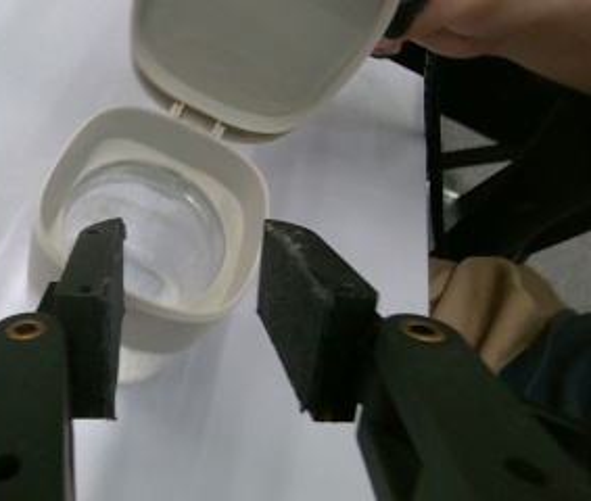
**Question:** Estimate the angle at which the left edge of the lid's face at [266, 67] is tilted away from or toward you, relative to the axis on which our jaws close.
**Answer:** away from me by 26°

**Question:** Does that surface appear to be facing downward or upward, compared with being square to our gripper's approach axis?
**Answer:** downward

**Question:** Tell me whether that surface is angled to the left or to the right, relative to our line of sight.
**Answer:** to the left

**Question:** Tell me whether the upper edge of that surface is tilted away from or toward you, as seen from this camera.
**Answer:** toward me

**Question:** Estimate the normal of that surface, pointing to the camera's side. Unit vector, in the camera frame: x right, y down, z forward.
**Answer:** (-0.26, 0.74, -0.62)

